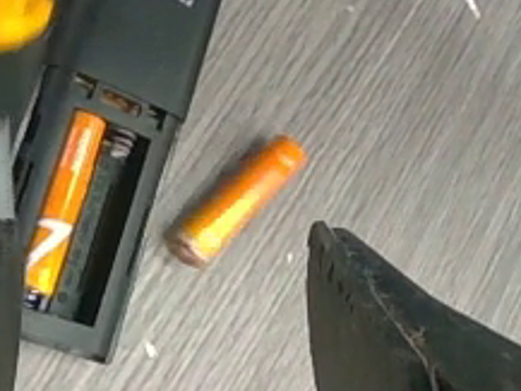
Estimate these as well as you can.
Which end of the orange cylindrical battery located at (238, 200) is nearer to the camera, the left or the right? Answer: Left
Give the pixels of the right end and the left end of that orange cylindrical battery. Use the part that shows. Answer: (297, 143) and (178, 258)
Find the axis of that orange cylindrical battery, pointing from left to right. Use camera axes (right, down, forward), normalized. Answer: (0.64, -0.63, 0.44)
